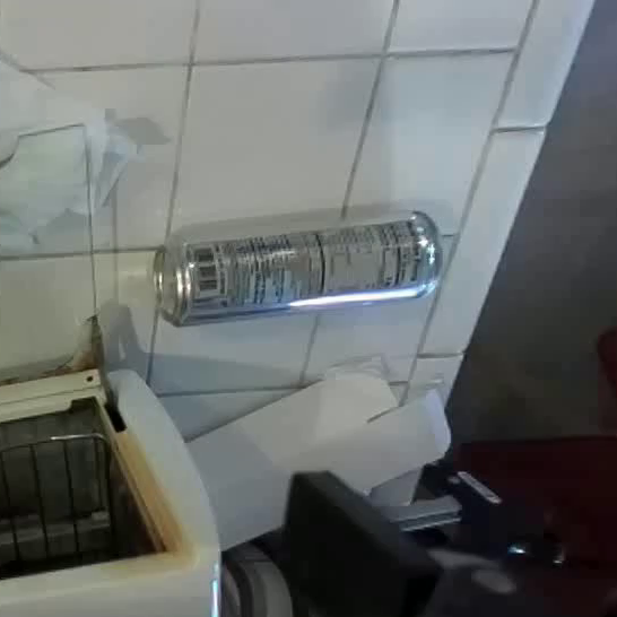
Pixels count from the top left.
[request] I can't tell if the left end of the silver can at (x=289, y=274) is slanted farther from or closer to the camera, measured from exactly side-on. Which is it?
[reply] Closer to the camera.
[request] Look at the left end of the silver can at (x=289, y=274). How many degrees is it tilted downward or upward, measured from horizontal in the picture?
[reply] 6° downward.
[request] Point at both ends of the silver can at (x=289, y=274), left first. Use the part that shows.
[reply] (x=155, y=289) and (x=443, y=256)
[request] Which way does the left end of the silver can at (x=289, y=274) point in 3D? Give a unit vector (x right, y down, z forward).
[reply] (-0.90, 0.09, -0.44)
